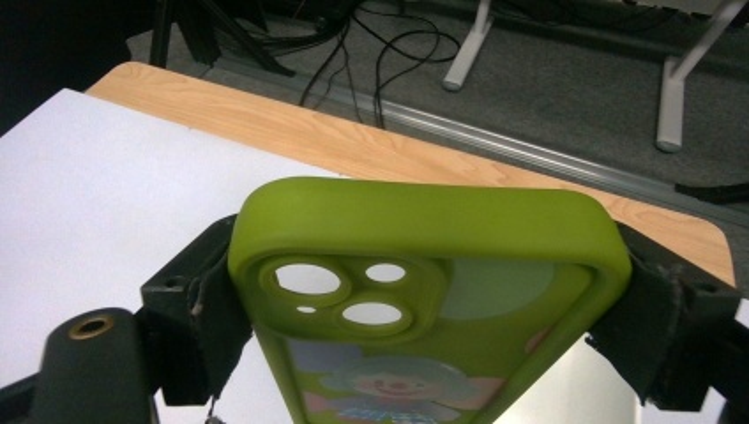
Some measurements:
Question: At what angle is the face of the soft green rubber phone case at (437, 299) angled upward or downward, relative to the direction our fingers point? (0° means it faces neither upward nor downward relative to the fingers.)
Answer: 28° down

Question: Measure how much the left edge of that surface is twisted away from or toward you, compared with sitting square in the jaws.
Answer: 1° away

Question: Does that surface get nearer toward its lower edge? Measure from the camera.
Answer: no

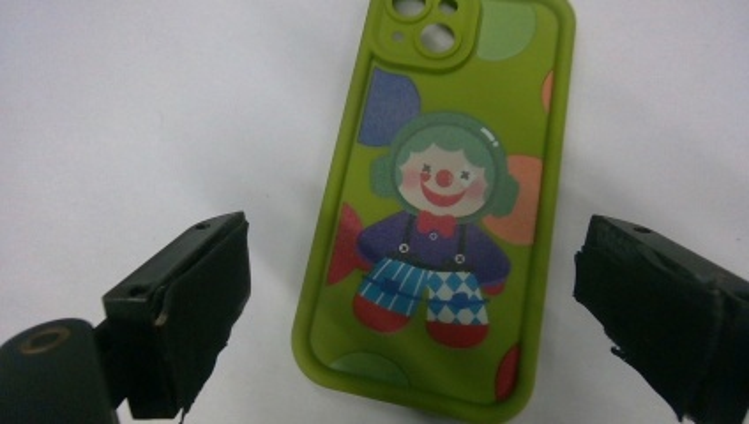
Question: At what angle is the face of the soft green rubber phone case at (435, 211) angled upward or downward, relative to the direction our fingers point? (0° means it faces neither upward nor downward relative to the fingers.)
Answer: 29° up

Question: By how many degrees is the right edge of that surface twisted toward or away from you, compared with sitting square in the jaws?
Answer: 5° toward

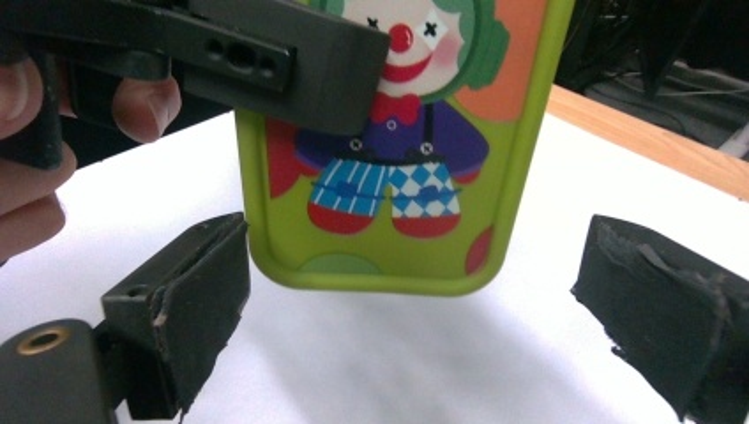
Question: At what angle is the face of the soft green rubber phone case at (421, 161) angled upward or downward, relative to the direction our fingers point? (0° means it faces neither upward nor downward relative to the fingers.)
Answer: 9° down

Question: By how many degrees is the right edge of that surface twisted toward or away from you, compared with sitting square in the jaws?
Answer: 2° toward

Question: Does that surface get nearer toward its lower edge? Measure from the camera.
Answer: no

